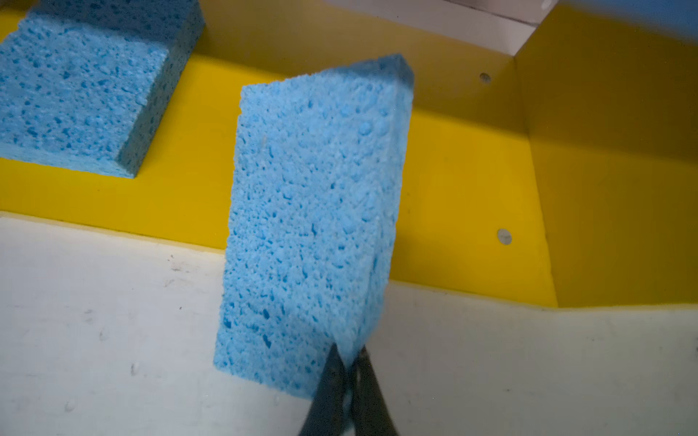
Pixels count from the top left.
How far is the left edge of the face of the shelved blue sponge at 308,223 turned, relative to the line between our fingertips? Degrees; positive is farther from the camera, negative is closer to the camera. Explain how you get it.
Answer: Normal (right, down, forward): [-0.46, -0.01, -0.89]
Line between the fingertips: [1.00, 0.00, 0.02]
Result: 28
